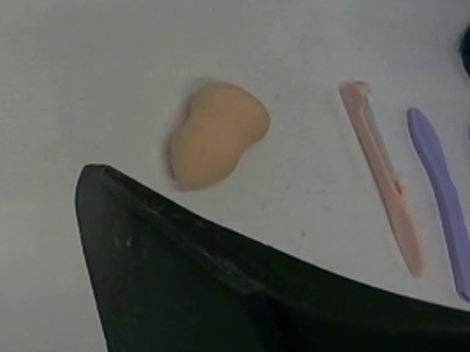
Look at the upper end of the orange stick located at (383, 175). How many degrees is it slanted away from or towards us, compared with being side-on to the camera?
8° towards
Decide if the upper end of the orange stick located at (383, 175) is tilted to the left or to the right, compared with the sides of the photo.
left
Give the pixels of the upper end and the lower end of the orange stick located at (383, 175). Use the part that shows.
(348, 82) and (421, 275)
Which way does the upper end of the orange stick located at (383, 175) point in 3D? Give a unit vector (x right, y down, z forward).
(-0.28, -0.96, -0.09)
